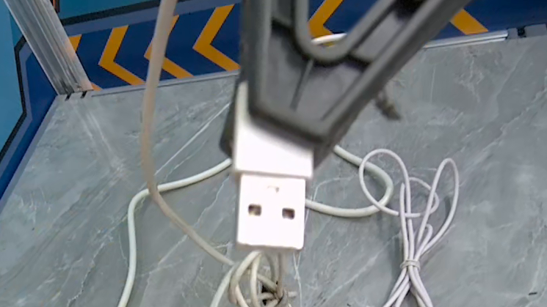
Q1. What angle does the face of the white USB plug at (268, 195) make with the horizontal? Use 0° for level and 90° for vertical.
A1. 43°

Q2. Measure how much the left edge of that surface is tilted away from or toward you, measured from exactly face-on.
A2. 10° toward me

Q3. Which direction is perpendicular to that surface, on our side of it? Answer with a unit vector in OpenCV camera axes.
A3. [0.19, -0.19, -0.96]

